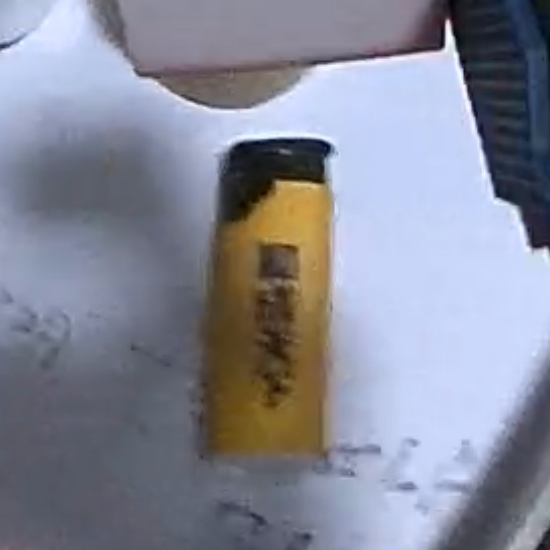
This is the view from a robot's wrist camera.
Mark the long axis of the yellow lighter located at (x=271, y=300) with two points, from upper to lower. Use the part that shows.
(x=276, y=138) and (x=264, y=460)

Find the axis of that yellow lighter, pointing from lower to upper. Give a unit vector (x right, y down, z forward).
[0.02, -0.95, 0.31]

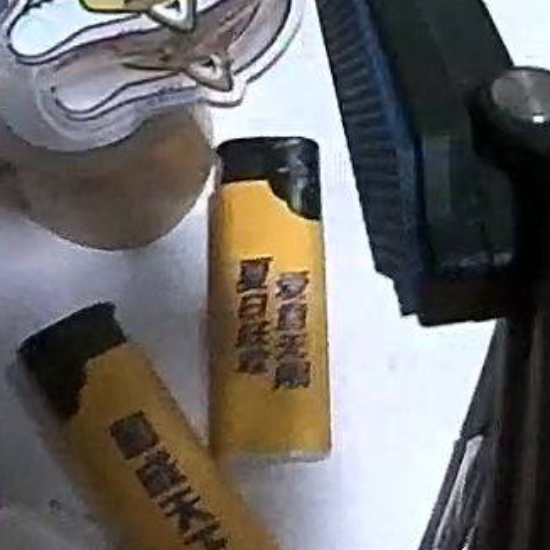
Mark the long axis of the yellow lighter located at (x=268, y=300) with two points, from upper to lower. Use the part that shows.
(x=265, y=137) and (x=268, y=460)

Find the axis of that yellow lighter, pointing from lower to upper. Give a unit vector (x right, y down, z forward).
[-0.03, -0.96, 0.26]

